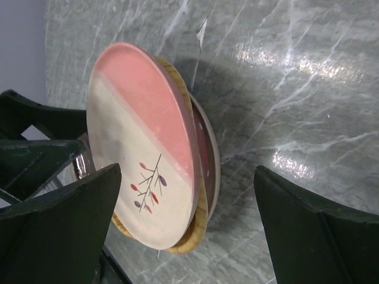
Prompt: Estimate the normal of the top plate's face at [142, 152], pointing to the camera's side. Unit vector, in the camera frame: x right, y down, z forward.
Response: (-0.74, 0.20, -0.64)

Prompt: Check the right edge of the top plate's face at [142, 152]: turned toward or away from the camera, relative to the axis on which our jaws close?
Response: Toward

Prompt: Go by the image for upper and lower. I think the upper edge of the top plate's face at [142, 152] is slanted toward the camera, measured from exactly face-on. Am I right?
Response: Yes

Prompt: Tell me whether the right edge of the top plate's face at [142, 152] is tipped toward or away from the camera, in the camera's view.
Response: Toward

